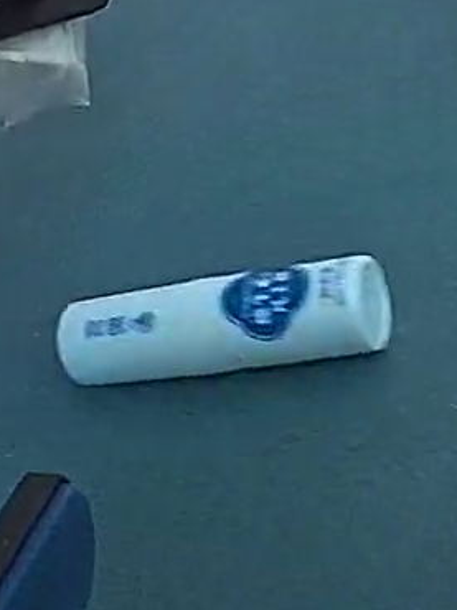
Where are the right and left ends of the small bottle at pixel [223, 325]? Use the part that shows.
[389, 298] and [57, 351]
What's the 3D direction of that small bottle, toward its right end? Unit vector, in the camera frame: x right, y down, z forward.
[0.88, -0.15, -0.44]
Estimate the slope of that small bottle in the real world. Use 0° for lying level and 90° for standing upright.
0°
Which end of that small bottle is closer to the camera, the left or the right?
Right
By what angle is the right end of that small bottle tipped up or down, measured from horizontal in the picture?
Up by 9°
